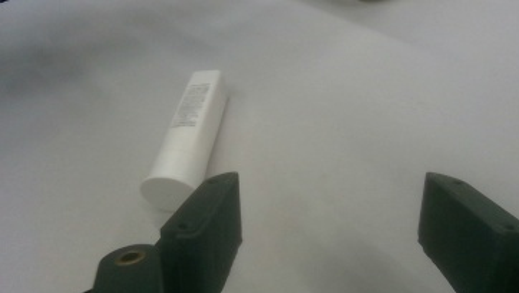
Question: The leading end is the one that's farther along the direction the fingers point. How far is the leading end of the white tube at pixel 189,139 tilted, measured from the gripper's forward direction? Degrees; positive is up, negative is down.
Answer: 33

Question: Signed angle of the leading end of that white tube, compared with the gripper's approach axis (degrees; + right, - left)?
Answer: 1

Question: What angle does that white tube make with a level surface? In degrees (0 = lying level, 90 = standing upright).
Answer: 3 degrees

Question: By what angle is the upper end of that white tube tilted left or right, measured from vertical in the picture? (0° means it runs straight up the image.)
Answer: 19 degrees right

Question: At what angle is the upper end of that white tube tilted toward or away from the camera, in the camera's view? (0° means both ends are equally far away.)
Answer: 44 degrees away from the camera

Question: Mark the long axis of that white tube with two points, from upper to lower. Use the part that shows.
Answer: 214,69 and 165,210

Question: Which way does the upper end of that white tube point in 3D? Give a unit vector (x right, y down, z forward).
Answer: [0.11, -0.72, 0.69]

